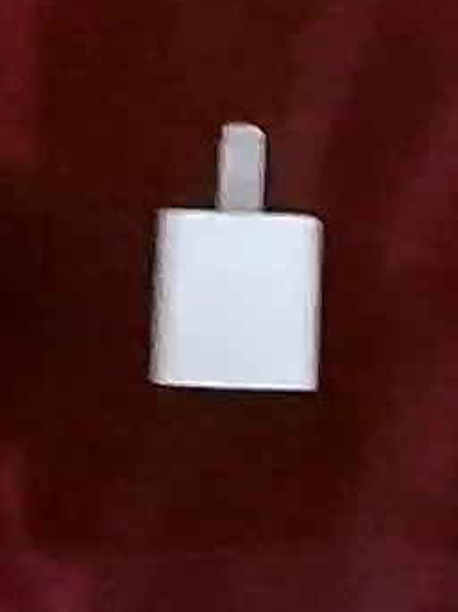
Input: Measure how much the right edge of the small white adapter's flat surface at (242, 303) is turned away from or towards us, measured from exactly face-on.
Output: Towards us by 2 degrees.
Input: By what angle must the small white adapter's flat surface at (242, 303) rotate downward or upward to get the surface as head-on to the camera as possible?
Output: Turn it downward by 1 degree.
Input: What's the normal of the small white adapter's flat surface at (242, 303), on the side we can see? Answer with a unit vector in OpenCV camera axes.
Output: x=-0.04, y=-0.01, z=-1.00
